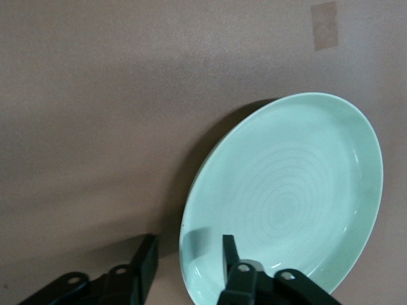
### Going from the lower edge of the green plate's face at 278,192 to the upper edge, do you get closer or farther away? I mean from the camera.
Closer

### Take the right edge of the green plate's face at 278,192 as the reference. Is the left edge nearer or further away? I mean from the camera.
Nearer

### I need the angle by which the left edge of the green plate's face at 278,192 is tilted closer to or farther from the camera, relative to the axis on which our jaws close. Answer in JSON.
{"direction": "closer", "degrees": 25}

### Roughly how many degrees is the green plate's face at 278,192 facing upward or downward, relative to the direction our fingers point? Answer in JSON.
{"direction": "down", "degrees": 11}

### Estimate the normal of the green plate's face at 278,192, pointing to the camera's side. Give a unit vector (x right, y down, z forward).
[0.41, 0.24, -0.88]

